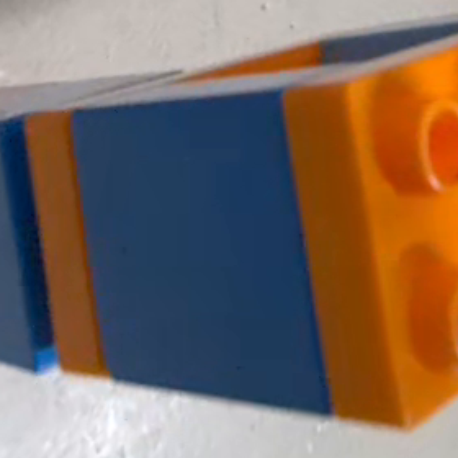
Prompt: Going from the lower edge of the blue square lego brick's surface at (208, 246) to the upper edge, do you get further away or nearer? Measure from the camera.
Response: nearer

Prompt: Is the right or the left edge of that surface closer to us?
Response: right

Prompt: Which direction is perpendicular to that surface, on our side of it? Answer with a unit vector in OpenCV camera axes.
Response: [-0.72, 0.27, -0.64]

